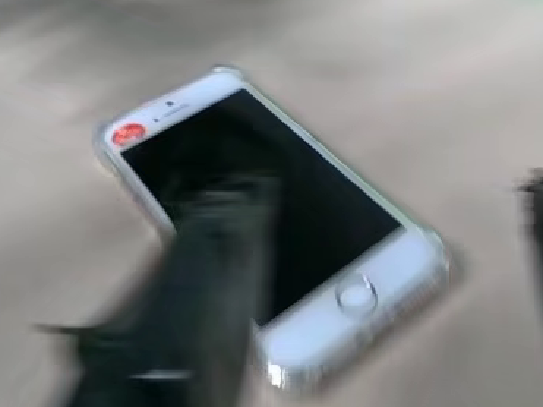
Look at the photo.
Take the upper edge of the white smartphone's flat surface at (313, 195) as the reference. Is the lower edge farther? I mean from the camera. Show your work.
Normal (right, down, forward): [-0.18, -0.62, -0.76]
Result: No
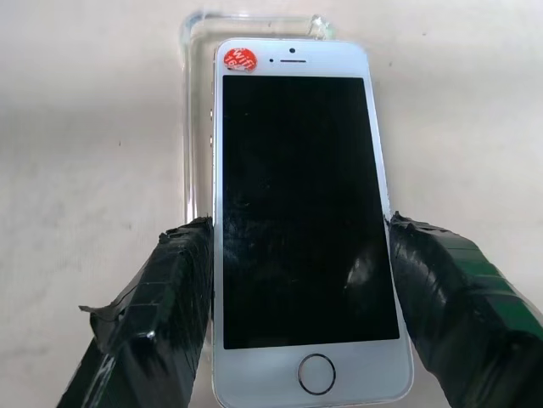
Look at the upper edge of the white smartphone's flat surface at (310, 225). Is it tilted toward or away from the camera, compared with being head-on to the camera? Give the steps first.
Normal (right, down, forward): [0.09, -0.30, -0.95]
Result: Away
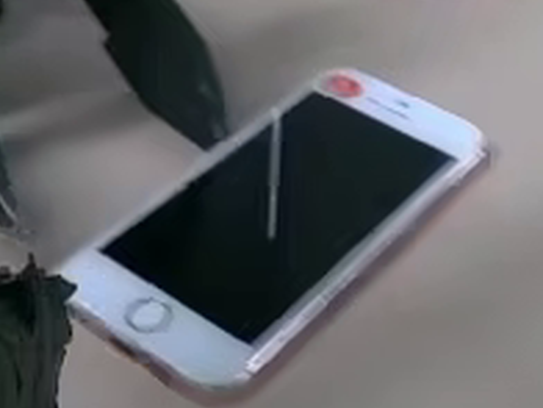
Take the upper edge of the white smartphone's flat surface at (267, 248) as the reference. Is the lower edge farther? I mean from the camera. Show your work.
Normal (right, down, forward): [0.01, -0.73, -0.68]
Result: No
